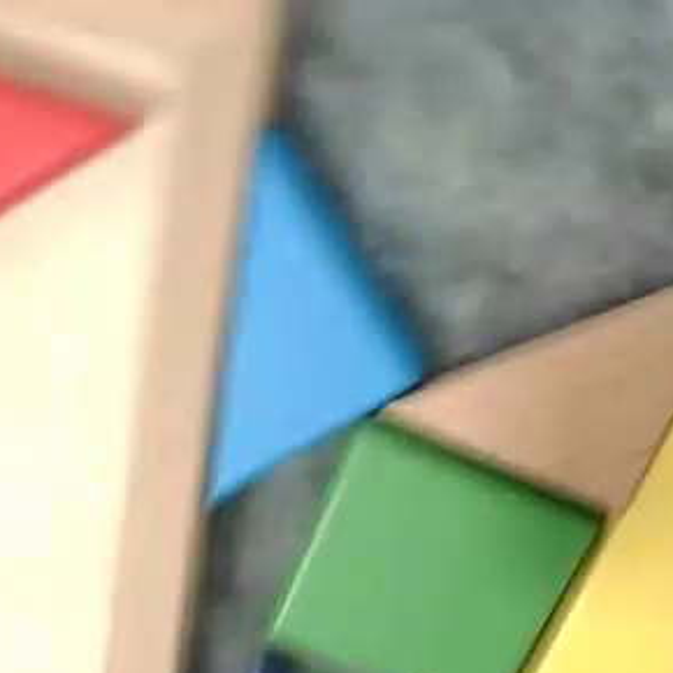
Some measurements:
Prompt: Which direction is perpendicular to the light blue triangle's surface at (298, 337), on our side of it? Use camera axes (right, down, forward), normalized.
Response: (-0.19, 0.22, -0.95)

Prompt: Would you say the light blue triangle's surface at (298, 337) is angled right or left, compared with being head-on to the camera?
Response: Left.

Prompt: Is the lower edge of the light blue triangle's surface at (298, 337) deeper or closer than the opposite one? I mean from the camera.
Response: Deeper.

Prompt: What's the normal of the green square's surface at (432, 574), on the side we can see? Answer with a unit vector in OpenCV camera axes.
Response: (-0.18, 0.21, -0.96)

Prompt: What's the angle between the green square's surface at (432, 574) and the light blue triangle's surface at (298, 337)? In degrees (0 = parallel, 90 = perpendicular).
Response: 1°.

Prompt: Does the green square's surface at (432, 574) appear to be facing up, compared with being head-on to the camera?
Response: No.

